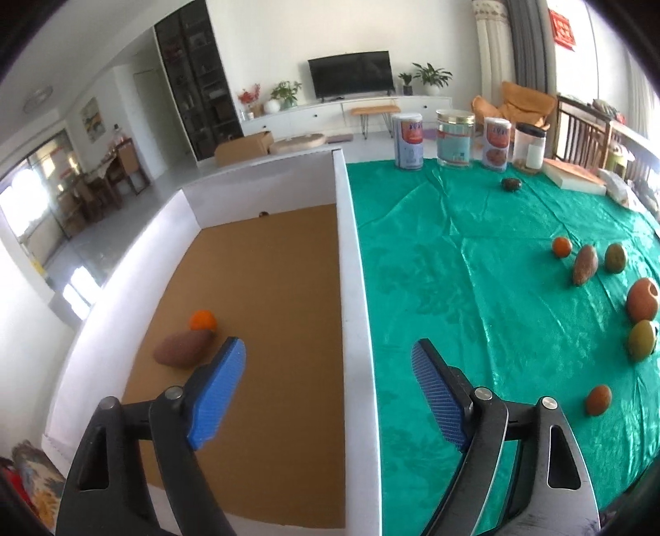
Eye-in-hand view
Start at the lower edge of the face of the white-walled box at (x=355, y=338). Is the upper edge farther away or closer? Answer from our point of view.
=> farther away
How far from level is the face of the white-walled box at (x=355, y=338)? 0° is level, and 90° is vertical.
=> 1°
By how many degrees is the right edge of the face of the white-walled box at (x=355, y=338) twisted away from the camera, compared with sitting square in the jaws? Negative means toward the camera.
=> -10
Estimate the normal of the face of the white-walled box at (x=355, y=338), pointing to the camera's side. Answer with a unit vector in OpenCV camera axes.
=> x=-0.16, y=-0.71, z=-0.68
